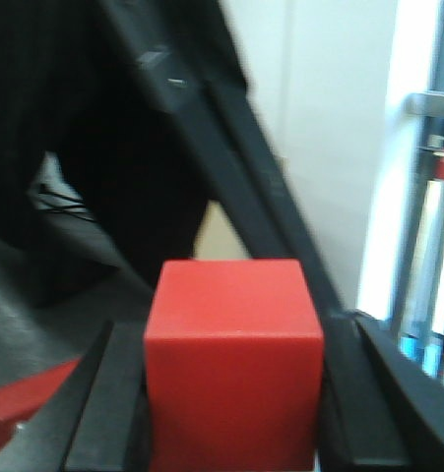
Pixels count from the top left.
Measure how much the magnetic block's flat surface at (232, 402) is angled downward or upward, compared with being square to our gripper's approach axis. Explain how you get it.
Normal (right, down, forward): x=0.05, y=0.31, z=-0.95
Fingers: x=0.00, y=-0.39, z=0.92
Result: 5° up.
